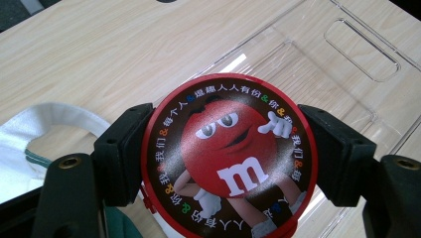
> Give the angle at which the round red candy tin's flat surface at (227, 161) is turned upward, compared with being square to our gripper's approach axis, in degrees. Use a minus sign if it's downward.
31
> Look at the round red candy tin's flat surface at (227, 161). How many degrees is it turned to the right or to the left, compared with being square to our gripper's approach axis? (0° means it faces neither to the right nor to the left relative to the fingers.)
0°
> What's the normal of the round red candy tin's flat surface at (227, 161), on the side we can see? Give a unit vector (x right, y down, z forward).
x=0.00, y=-0.22, z=-0.98
